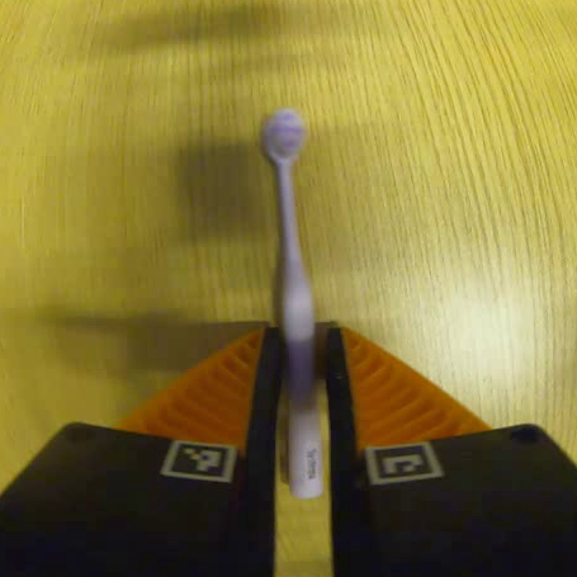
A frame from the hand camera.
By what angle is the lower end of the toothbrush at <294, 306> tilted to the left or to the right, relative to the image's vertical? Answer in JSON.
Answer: {"direction": "right", "degrees": 5}
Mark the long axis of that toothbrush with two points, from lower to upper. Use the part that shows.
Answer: <312, 497> and <281, 109>
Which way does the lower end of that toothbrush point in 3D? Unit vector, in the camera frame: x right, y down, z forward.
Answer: (0.06, 1.00, 0.02)
